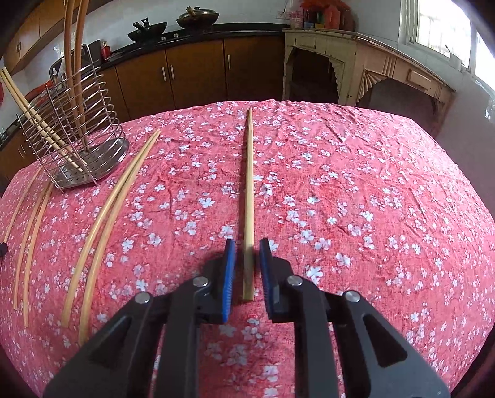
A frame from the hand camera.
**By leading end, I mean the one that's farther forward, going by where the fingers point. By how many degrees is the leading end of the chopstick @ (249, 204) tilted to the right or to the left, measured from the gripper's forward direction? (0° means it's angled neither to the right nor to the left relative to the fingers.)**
right by 1 degree

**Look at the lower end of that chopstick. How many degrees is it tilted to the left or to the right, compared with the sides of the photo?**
left by 1 degree

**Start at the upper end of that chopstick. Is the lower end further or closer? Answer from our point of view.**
closer

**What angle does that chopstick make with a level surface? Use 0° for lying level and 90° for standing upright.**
1 degree

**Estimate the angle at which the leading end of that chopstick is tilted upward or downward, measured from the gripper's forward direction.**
up by 34 degrees

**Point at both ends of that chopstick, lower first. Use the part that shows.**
(248, 300) and (250, 107)

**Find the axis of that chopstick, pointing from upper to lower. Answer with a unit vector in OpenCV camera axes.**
[-0.01, 0.75, -0.66]

